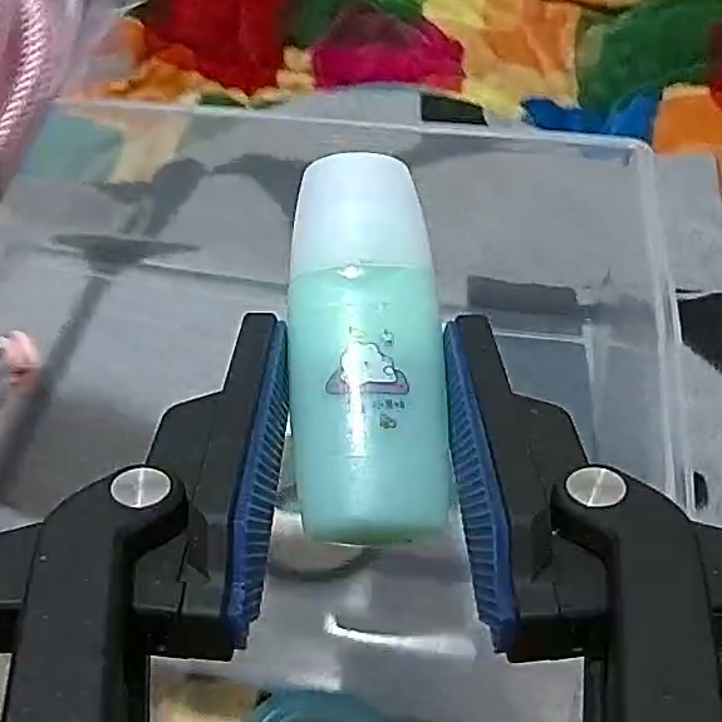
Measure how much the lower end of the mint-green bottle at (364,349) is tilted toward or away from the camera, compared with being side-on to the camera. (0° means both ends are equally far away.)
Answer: Toward by 26 degrees
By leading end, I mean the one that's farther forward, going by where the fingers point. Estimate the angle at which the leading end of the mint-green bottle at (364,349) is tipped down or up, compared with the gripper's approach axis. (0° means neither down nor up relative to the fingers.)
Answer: Up by 36 degrees
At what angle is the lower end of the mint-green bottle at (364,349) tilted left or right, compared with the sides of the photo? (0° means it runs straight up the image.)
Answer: Right by 3 degrees
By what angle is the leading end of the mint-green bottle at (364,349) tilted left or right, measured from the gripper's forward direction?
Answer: Left by 3 degrees
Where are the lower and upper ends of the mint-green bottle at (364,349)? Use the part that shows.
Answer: (374,544) and (354,152)
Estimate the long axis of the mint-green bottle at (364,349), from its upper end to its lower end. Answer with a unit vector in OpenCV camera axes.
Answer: [0.04, 0.92, -0.39]
